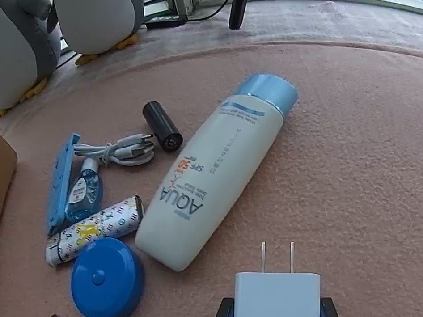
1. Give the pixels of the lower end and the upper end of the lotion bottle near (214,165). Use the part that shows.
(156,259) and (281,77)
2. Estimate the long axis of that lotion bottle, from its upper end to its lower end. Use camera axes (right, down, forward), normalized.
(-0.53, 0.76, -0.39)
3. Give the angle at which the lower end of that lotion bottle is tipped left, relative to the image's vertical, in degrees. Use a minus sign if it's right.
34
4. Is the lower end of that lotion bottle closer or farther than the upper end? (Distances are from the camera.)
closer
